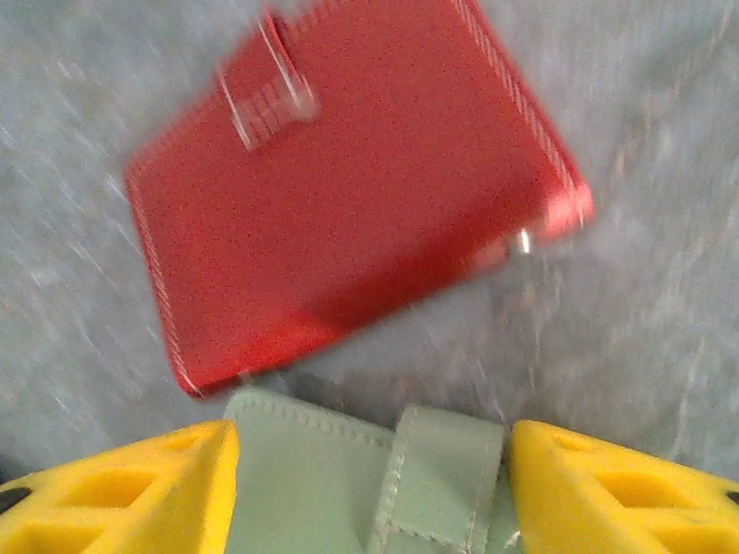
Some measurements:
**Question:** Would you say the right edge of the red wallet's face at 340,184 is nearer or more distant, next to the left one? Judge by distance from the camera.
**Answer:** nearer

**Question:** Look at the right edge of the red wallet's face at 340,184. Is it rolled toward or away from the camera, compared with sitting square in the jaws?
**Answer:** toward the camera

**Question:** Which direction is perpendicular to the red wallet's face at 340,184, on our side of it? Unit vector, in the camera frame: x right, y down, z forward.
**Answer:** (-0.37, -0.03, -0.93)

